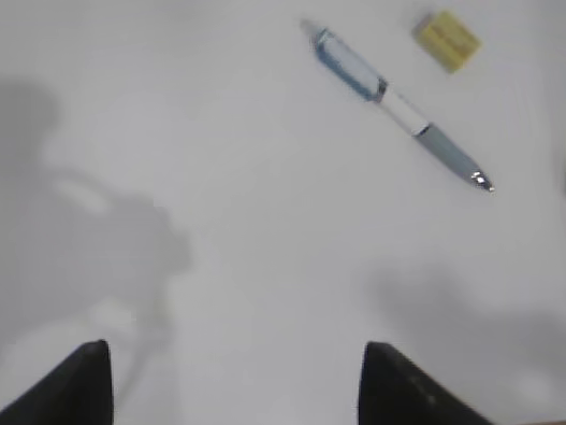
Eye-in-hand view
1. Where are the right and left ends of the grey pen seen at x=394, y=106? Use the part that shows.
x=493, y=191 and x=300, y=24
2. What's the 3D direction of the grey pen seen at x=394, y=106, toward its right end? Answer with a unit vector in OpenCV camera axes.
(0.75, 0.65, 0.07)
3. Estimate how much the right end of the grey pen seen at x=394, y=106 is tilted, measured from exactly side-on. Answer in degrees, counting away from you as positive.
5
